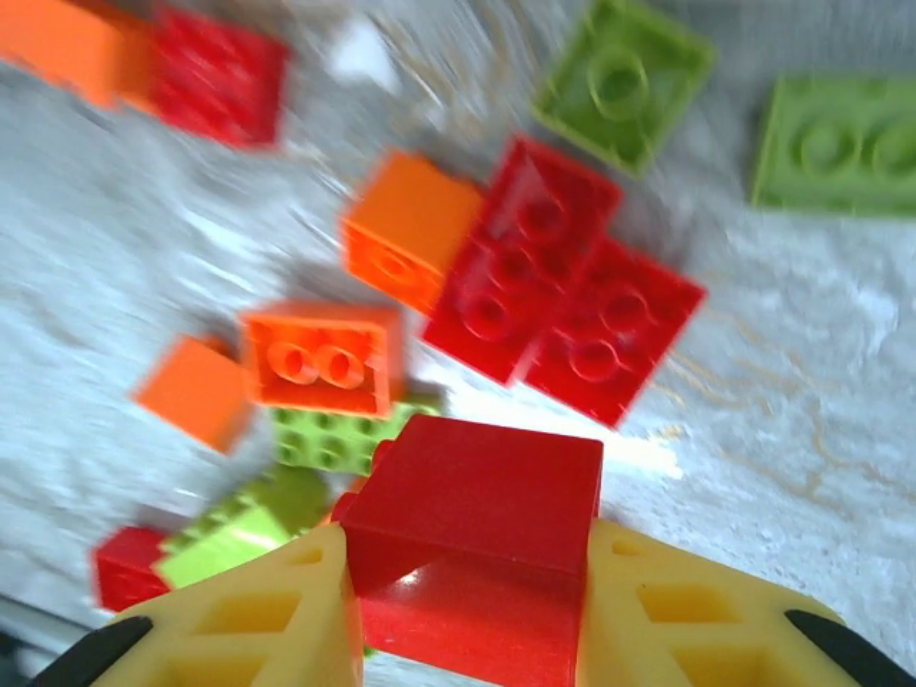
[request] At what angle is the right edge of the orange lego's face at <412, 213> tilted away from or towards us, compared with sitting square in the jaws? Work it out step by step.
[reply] Normal (right, down, forward): [0.16, -0.36, -0.92]
Line between the fingertips: [1.00, -0.02, -0.01]
Result: 10° away from us
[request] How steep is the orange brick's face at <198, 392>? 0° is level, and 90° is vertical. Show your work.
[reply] Normal (right, down, forward): [0.11, -0.28, -0.95]
Up: [-0.23, 0.33, -0.92]
Result: 41°
